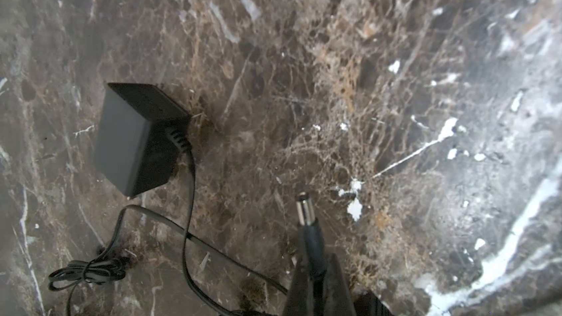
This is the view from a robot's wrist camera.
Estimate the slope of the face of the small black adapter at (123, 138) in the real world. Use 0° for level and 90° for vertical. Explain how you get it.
Normal (right, down, forward): x=-0.40, y=0.28, z=-0.87
Up: x=-0.42, y=0.28, z=-0.86
Result: 1°.
